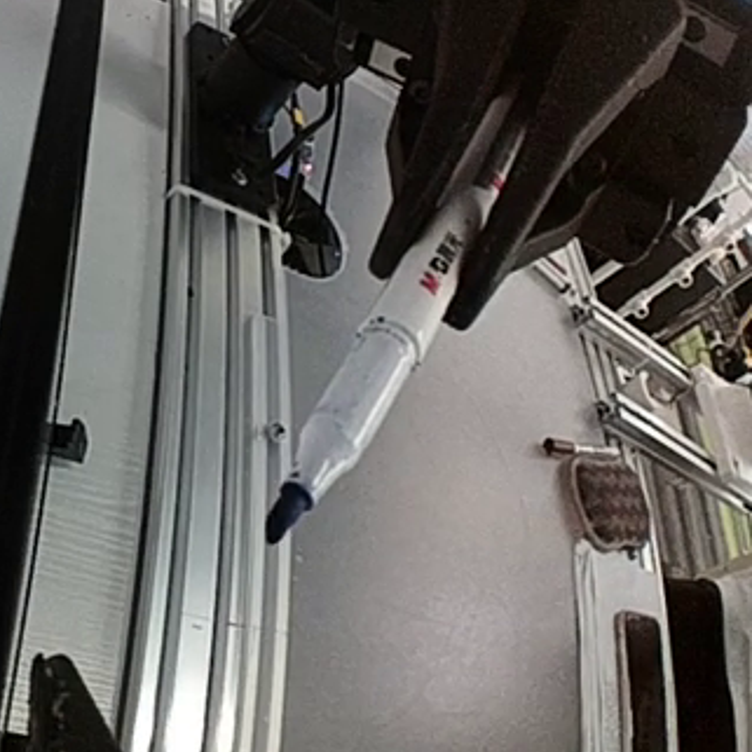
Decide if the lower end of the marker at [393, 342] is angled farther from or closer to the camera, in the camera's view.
closer to the camera

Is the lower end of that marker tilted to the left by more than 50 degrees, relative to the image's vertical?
no

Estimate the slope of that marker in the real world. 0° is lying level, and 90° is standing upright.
11 degrees

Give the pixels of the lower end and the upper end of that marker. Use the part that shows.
[266, 541] and [501, 132]

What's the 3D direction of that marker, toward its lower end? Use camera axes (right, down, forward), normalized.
(-0.40, 0.67, -0.63)

